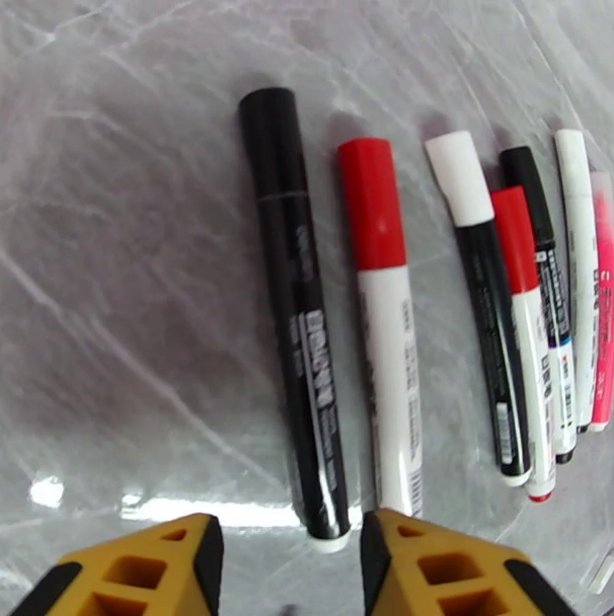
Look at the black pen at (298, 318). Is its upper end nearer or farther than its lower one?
nearer
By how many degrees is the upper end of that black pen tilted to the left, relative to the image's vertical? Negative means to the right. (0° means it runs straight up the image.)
8
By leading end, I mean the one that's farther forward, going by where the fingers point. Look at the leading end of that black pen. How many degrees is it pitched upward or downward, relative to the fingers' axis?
up by 73 degrees
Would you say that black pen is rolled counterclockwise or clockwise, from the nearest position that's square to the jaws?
CCW
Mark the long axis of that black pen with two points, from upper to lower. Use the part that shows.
(267, 88) and (329, 548)
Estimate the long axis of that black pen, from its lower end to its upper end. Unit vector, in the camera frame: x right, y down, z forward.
(-0.13, -0.98, -0.15)
